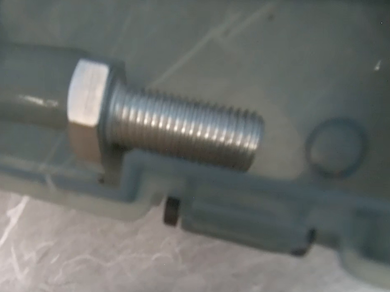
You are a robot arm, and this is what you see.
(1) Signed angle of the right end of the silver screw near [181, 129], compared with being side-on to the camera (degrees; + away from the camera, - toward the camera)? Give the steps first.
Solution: Ends: right [260, 144]; left [105, 114]
Axis, left to right (right, down, forward): (0.98, 0.20, 0.05)
Result: 0
